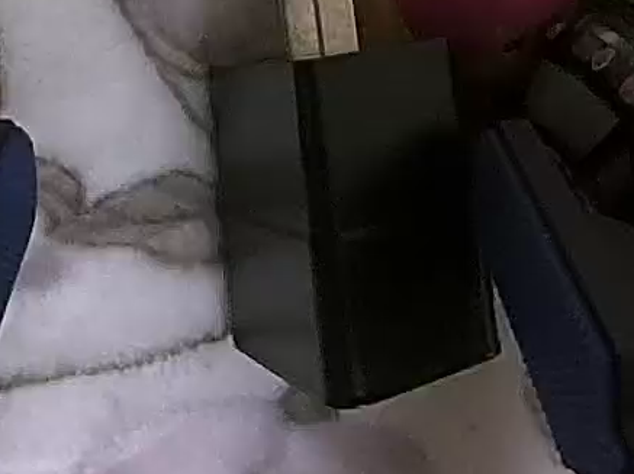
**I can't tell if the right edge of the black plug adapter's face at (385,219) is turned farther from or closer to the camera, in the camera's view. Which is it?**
farther

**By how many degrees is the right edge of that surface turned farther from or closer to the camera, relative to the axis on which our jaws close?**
15° farther

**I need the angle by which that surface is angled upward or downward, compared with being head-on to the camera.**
3° down

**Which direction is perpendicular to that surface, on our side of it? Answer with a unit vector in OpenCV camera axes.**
(0.34, 0.07, -0.94)

